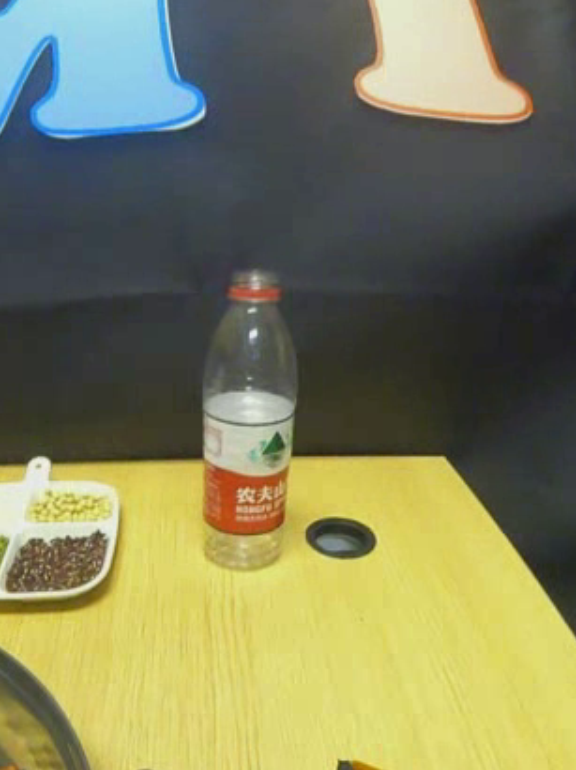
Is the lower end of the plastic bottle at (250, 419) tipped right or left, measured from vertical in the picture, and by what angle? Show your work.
Ends: lower (238, 568); upper (258, 271)
Result: Left by 4 deg
